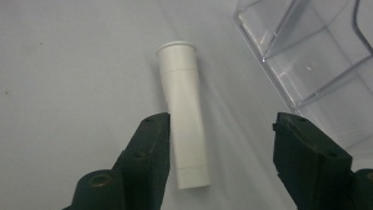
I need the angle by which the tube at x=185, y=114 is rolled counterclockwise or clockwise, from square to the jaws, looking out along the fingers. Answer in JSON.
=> {"direction": "counterclockwise", "degrees": 10}
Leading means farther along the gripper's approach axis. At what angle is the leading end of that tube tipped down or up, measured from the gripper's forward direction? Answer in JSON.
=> {"direction": "up", "degrees": 62}
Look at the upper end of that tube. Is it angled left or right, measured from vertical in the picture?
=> Left
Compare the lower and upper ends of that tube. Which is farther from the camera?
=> Upper
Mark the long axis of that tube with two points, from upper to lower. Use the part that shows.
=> x=174, y=41 and x=196, y=187
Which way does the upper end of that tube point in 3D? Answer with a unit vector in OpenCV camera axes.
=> x=-0.14, y=-0.96, z=0.23
